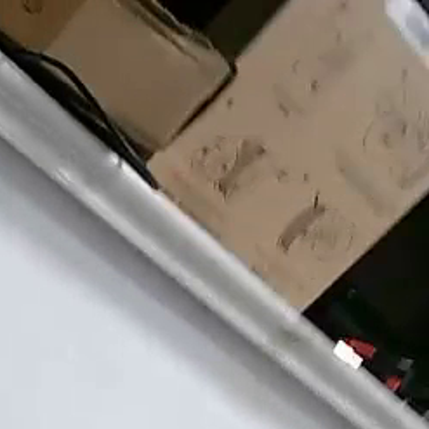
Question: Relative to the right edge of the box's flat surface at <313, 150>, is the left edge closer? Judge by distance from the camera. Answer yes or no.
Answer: Yes.

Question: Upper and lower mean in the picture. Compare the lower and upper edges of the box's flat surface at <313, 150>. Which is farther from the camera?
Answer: The lower edge.

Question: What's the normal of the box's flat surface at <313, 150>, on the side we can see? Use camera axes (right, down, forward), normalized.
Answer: (0.53, 0.36, -0.77)

